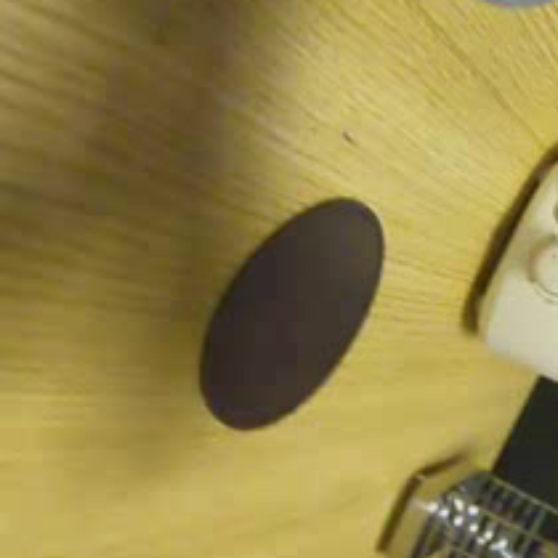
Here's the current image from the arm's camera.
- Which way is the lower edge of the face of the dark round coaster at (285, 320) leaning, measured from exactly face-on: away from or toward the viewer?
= away
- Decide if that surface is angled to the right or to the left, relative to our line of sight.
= right
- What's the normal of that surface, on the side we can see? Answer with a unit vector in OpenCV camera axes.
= x=0.72, y=0.46, z=-0.51
